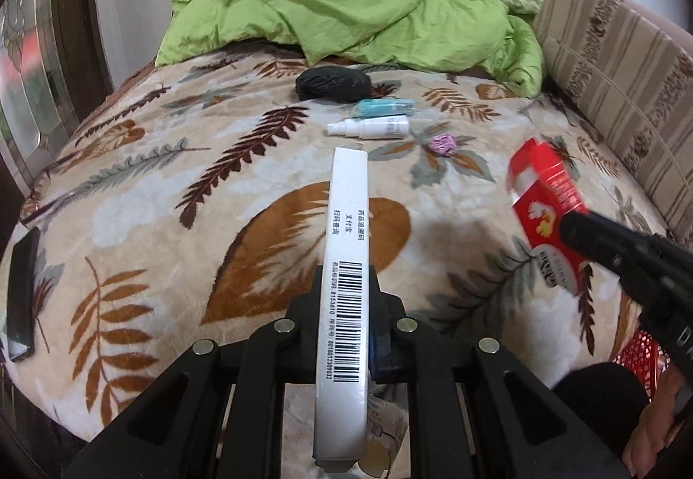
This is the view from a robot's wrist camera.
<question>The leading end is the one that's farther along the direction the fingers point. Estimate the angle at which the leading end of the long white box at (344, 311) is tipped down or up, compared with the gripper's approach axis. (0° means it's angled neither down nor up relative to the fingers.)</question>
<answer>41 degrees up.</answer>
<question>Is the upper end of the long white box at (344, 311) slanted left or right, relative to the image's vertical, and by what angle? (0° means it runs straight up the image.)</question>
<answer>2 degrees right.</answer>
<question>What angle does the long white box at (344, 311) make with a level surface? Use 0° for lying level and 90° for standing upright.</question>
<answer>11 degrees.</answer>
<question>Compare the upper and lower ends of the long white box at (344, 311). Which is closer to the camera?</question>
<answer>Lower.</answer>
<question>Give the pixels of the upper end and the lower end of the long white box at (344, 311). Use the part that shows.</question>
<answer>(350, 147) and (337, 470)</answer>
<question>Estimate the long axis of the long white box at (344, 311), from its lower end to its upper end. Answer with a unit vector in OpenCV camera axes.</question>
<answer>x=0.03, y=-0.90, z=0.44</answer>
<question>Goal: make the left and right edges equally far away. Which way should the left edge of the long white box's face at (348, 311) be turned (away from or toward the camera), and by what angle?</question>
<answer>Turn it 11 degrees away from the camera.</answer>
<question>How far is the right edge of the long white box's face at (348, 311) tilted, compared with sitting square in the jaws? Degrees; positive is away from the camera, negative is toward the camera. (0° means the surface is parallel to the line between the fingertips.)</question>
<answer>10</answer>
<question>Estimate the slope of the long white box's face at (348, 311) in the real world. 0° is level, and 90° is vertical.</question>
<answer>13 degrees.</answer>
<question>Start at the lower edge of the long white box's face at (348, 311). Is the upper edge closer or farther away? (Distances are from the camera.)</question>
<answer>Farther away.</answer>
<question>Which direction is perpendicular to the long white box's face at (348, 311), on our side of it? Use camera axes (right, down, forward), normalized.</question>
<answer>x=0.18, y=-0.43, z=-0.89</answer>
